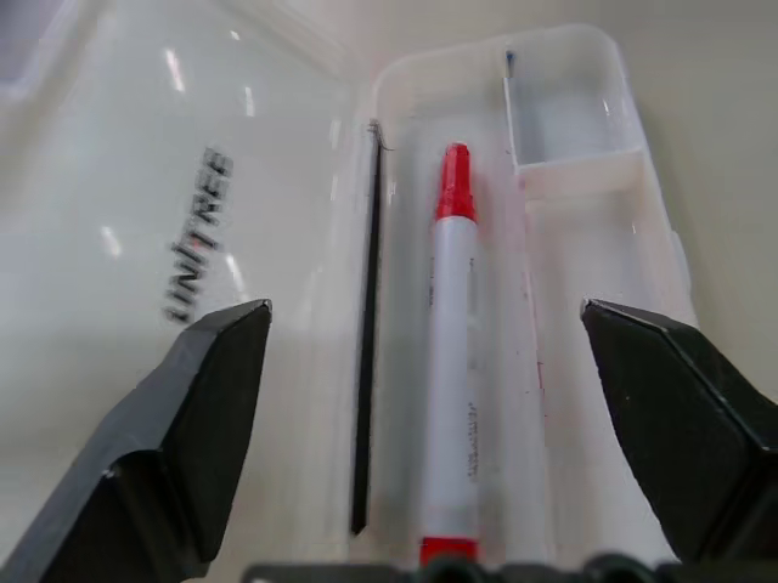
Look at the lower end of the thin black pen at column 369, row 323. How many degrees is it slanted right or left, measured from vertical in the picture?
3° left
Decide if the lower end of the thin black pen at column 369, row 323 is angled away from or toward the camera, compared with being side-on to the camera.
toward
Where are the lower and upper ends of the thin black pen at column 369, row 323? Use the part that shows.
column 357, row 535 and column 380, row 122
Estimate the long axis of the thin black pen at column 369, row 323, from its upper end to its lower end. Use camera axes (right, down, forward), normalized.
[-0.03, 0.89, -0.46]
